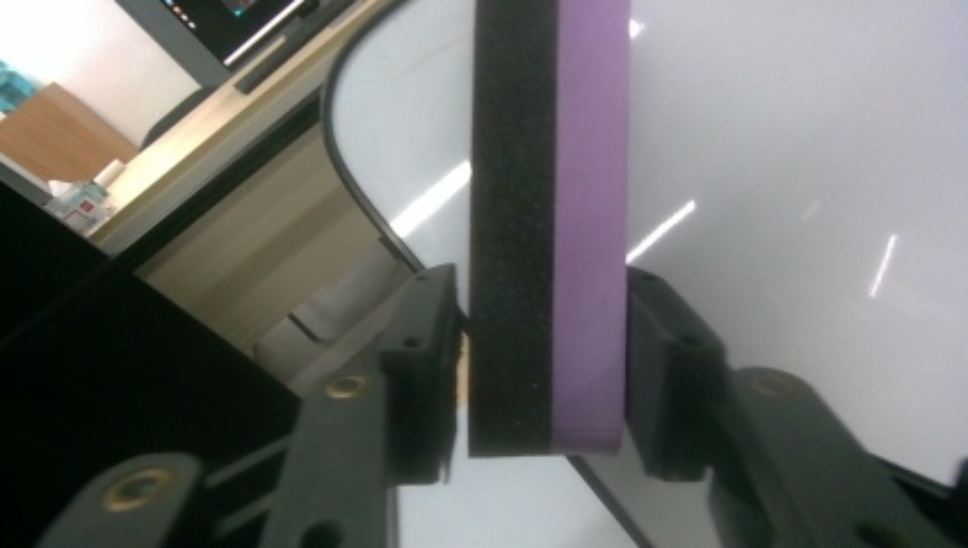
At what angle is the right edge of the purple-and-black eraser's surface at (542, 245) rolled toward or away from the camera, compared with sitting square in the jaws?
Toward by 1 degree.
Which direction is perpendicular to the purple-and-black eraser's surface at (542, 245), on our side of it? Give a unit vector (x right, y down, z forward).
[-0.01, 0.02, -1.00]
